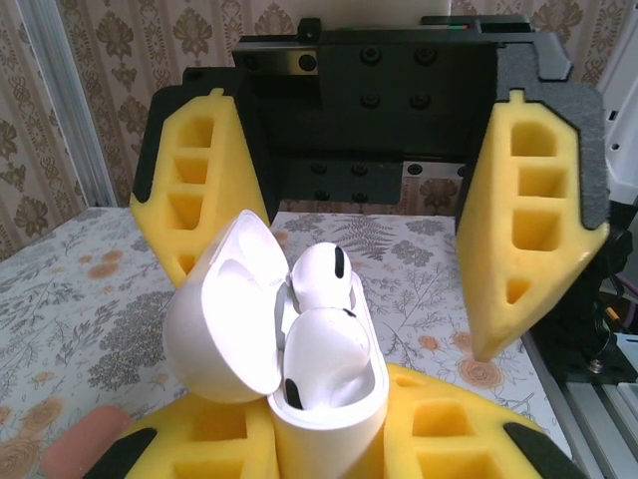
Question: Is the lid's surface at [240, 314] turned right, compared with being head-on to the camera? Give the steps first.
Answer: Normal (right, down, forward): [0.81, -0.57, -0.16]
Result: yes

